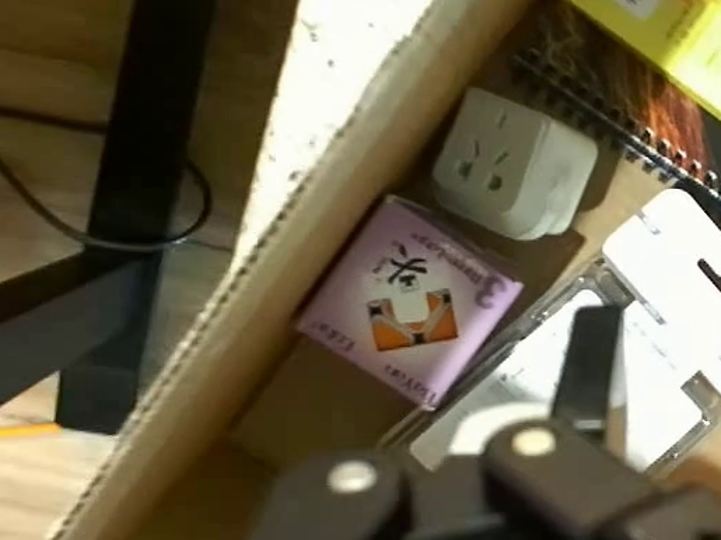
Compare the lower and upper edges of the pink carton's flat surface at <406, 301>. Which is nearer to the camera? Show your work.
Normal (right, down, forward): [-0.14, 0.19, -0.97]
Result: the upper edge
